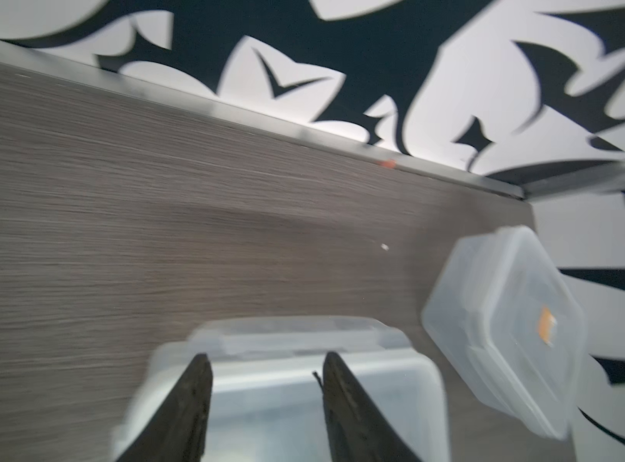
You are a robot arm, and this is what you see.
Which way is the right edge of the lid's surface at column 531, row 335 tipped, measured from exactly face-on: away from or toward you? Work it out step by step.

Normal (right, down, forward): (0.54, -0.17, -0.83)
Result: away

